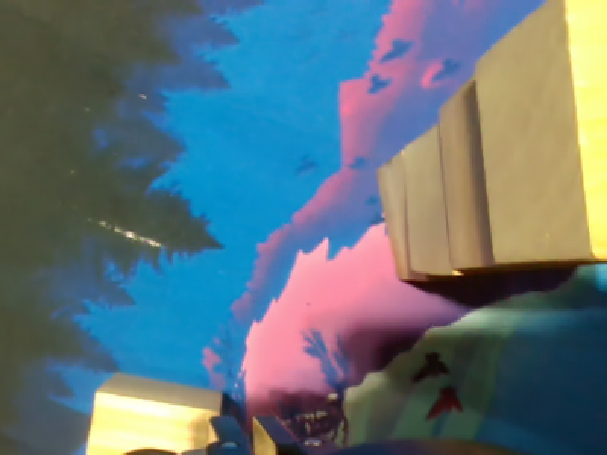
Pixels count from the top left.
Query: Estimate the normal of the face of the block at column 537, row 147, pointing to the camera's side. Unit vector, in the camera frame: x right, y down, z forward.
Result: (-0.99, 0.09, -0.07)
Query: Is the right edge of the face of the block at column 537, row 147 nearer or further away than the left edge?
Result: nearer
